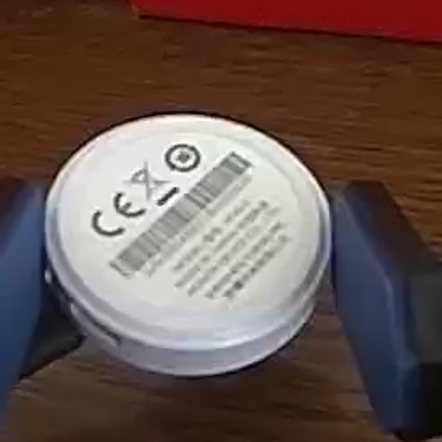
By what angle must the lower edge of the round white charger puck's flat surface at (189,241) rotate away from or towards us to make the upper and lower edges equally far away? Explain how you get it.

Normal (right, down, forward): x=-0.07, y=-0.62, z=-0.78
Result: Turn it away from us by 38°.

